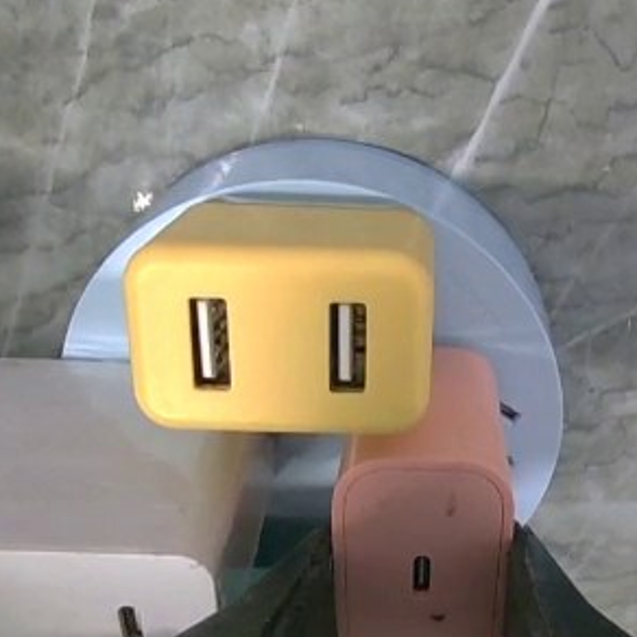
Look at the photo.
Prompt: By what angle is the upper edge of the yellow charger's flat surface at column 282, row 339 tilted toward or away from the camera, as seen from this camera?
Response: Toward the camera by 18°.

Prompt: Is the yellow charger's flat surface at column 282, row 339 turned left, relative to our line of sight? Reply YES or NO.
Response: YES

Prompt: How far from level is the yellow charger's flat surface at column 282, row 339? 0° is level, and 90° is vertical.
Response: 7°.

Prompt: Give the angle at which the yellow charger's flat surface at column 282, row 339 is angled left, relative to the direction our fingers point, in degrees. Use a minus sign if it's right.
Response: -3

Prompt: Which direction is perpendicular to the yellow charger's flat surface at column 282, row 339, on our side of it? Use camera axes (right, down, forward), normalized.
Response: [-0.11, 0.29, -0.95]

